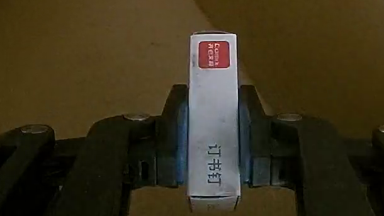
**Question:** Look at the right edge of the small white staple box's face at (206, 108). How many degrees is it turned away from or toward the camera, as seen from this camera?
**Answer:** 1 degree toward the camera

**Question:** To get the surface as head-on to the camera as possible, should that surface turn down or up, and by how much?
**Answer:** Turn it 31 degrees down

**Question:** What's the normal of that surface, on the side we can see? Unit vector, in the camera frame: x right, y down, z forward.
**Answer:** [-0.04, -0.52, -0.85]

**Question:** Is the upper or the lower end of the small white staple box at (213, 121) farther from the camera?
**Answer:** The upper end

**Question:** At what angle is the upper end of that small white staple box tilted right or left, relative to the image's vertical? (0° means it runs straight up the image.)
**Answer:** 0 degrees

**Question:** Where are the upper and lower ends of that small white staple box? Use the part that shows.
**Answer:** (212, 33) and (213, 209)

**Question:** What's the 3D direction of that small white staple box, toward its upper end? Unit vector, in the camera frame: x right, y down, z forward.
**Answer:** [0.02, -0.86, 0.51]

